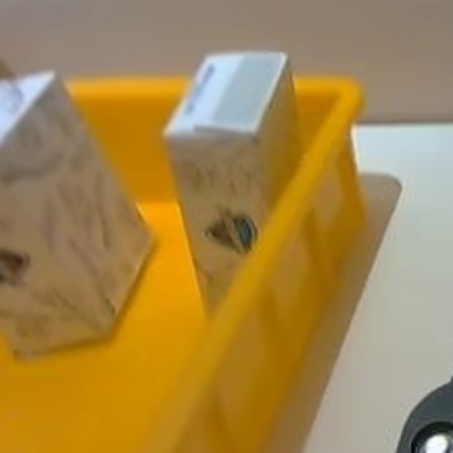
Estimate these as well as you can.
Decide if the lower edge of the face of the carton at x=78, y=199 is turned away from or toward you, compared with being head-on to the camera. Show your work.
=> Normal (right, down, forward): (0.91, -0.17, -0.38)
Result: Toward
